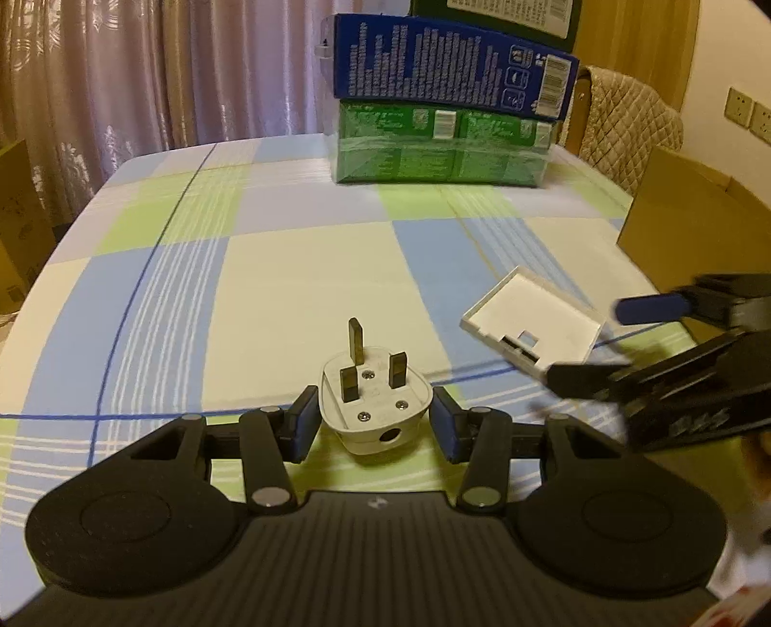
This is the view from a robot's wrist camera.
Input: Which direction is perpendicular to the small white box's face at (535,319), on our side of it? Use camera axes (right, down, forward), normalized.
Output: [0.06, -0.70, -0.71]
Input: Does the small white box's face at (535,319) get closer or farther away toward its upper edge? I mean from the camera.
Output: farther away
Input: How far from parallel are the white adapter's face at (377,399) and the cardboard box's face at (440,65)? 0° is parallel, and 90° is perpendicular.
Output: 85 degrees
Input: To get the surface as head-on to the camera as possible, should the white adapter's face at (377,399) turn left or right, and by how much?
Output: turn it left by 4 degrees
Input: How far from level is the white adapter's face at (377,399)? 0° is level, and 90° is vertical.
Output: 4 degrees
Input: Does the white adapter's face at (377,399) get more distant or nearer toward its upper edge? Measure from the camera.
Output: more distant
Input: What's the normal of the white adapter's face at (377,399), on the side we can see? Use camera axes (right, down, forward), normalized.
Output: [0.08, -0.75, -0.65]
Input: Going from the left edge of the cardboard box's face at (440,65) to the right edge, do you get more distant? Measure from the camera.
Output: yes
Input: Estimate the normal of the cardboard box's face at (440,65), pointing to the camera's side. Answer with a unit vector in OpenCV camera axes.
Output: [0.22, 0.71, -0.67]
